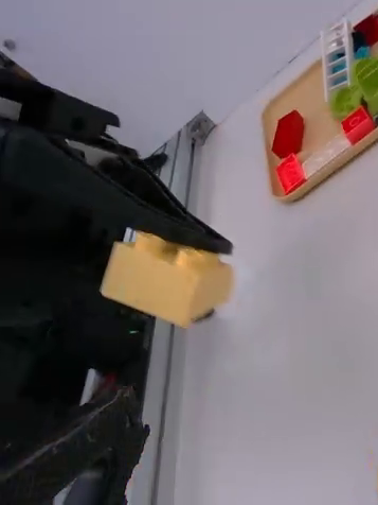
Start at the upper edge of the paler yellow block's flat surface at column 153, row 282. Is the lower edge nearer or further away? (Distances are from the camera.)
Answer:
Further away.
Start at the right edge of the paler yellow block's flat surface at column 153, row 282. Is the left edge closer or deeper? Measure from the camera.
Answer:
Deeper.
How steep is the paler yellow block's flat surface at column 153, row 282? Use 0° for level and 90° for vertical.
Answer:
53°.
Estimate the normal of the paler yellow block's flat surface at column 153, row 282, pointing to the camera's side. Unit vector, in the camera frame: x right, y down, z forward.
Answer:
x=-0.40, y=0.14, z=-0.91
